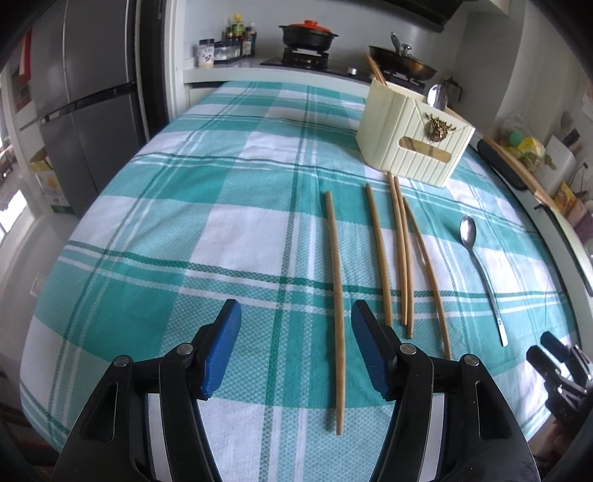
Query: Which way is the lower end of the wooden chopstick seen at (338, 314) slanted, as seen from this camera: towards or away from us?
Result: Towards.
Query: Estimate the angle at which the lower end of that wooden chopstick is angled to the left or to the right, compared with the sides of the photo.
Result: Right by 3°.
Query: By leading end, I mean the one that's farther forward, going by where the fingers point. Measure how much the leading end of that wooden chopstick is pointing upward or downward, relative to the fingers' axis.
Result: Up by 35°.
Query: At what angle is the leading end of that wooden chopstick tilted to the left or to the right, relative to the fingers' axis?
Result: Right by 3°.
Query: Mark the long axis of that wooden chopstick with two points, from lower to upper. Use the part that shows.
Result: (340, 435) and (329, 191)
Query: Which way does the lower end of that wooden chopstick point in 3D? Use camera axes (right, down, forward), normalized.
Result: x=-0.04, y=0.76, z=-0.65
